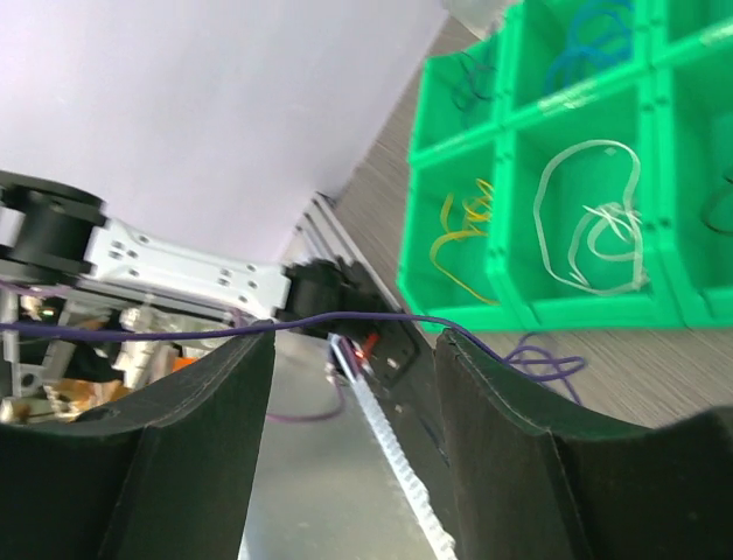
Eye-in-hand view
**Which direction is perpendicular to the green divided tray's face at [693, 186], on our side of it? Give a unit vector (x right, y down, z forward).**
[0.57, -0.12, -0.81]

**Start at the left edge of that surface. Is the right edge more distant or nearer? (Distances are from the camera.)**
more distant

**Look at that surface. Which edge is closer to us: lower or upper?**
the lower edge

